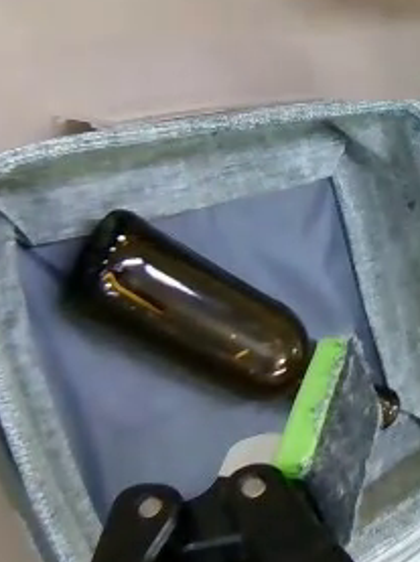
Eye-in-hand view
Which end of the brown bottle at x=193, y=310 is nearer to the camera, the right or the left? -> left
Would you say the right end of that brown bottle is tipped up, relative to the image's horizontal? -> no
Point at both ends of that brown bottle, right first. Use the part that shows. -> x=305, y=369 and x=84, y=245
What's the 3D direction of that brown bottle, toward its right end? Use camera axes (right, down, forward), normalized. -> (0.81, 0.46, 0.37)
